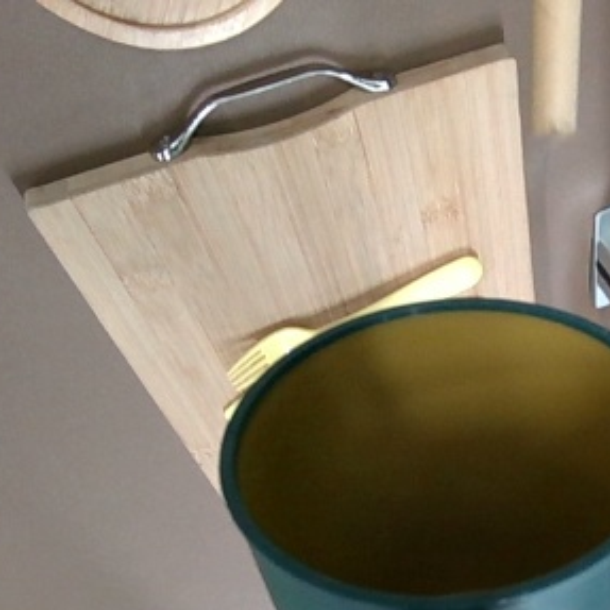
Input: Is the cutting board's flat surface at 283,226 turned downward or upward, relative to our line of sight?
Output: down
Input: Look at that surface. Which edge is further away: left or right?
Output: right
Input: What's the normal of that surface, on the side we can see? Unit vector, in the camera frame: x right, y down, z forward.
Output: x=0.24, y=0.60, z=-0.76
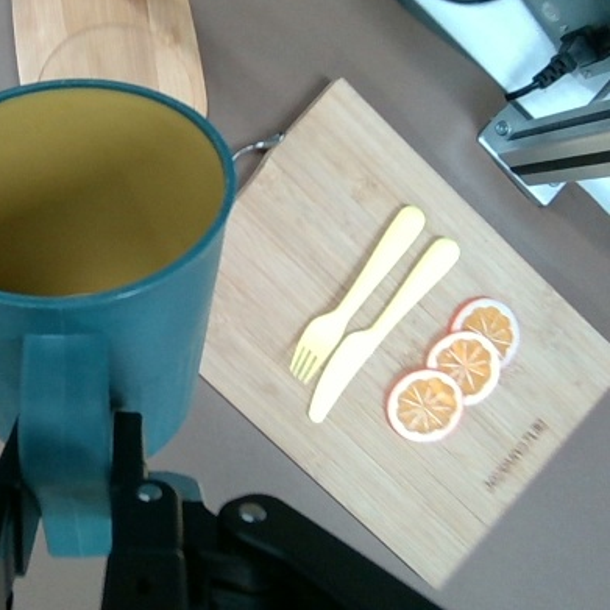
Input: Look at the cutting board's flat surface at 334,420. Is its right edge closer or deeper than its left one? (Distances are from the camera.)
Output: deeper
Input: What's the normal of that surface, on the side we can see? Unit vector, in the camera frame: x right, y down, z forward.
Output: x=0.38, y=0.10, z=-0.92
